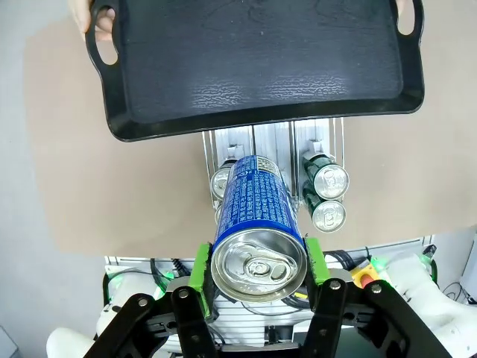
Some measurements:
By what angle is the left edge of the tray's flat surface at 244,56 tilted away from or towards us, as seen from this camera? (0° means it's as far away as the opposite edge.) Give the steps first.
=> Normal (right, down, forward): [-0.08, 0.31, -0.95]
Result: away by 3°
